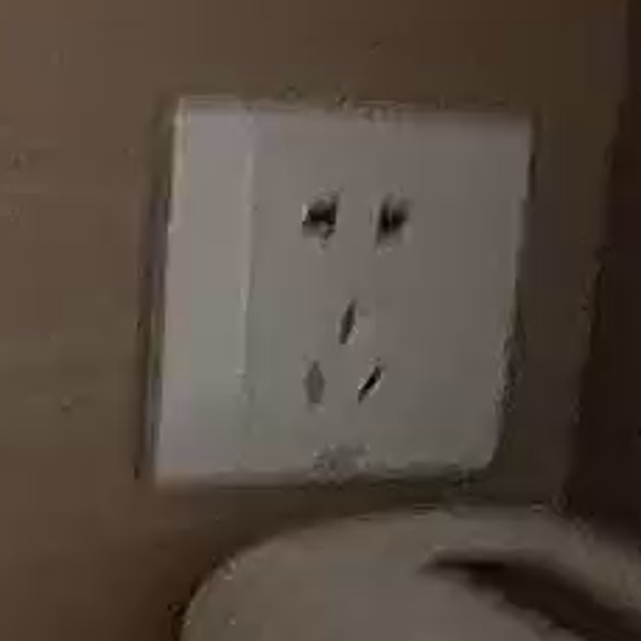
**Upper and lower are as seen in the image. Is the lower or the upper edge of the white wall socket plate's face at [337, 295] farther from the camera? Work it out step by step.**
Normal (right, down, forward): (0.46, 0.14, -0.88)
Result: Lower.

